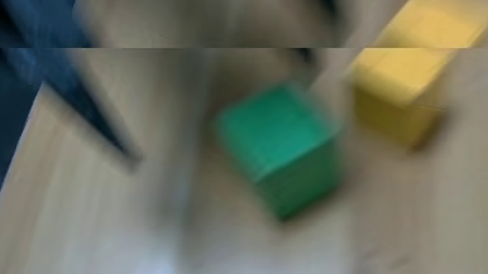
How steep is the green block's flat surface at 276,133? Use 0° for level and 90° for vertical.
1 degree

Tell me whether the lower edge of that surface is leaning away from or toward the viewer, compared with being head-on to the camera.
toward the viewer

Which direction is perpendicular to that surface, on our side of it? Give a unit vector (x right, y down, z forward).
(-0.20, -0.62, -0.76)

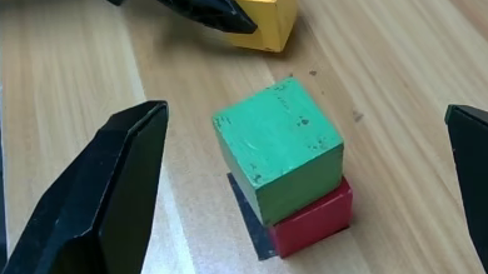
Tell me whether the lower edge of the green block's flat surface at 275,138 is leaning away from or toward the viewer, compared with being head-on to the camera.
toward the viewer

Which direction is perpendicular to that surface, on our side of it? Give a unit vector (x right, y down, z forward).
(-0.16, -0.56, -0.82)

